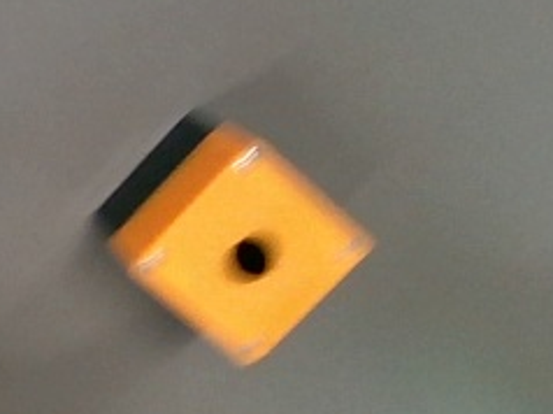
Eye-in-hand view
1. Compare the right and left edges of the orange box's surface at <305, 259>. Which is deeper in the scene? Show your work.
Normal (right, down, forward): (0.44, 0.31, -0.84)
Result: The right edge
